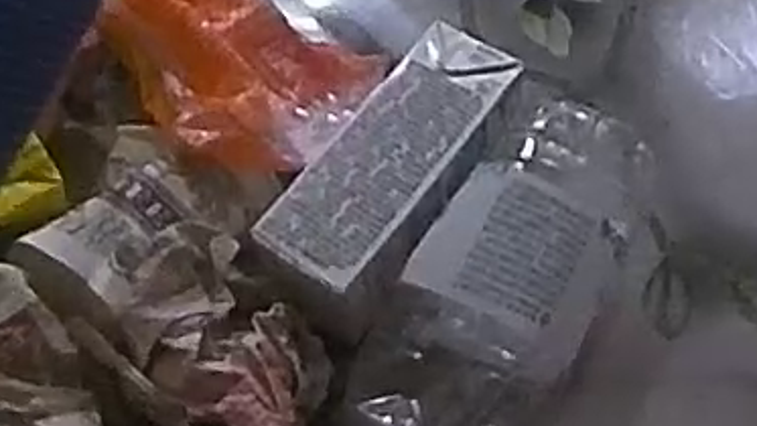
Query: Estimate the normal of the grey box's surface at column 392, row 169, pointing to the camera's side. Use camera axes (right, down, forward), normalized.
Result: (-0.05, -0.47, -0.88)
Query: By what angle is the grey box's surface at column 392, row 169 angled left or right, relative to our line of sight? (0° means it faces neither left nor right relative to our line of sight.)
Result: 3° left
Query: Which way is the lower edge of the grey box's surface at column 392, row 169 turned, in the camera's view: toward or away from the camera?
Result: toward
